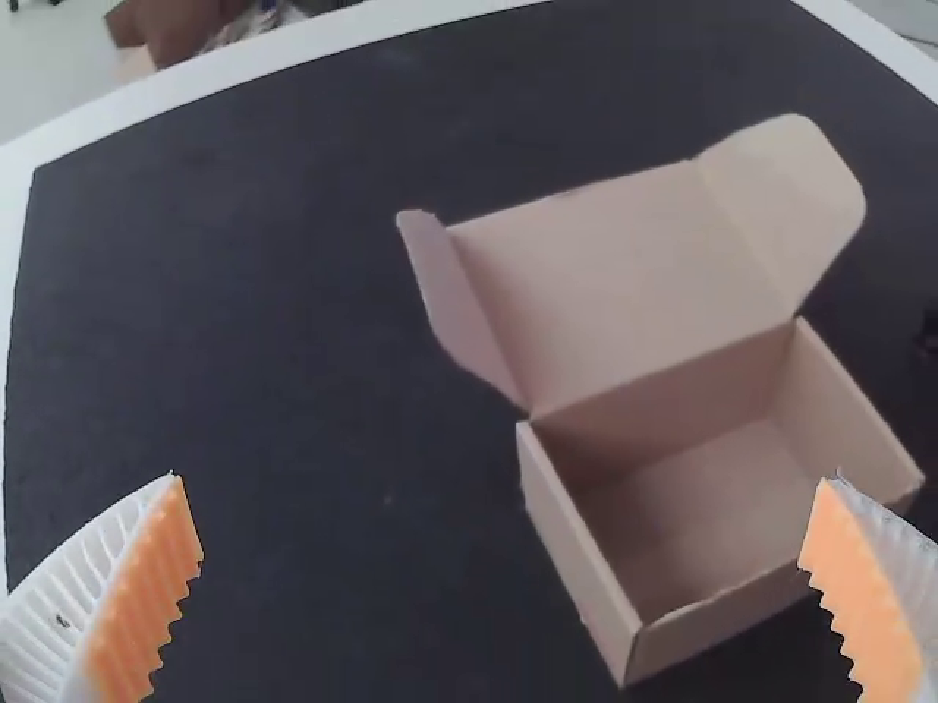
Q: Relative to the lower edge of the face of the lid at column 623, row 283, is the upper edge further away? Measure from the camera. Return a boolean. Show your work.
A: Normal (right, down, forward): x=-0.01, y=-0.49, z=-0.87
Result: True
